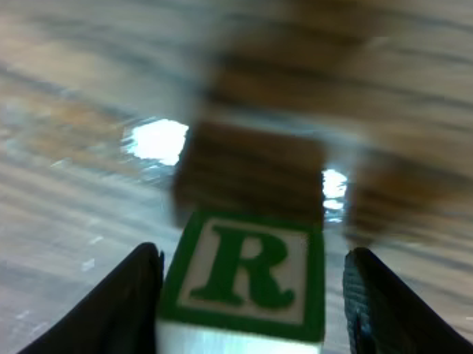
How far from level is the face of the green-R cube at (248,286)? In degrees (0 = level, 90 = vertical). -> 85°
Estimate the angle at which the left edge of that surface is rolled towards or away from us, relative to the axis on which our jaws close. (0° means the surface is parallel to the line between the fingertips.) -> towards by 2°
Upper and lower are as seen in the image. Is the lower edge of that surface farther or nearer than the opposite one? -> nearer
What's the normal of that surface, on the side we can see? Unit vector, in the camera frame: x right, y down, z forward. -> x=0.00, y=-0.74, z=-0.67
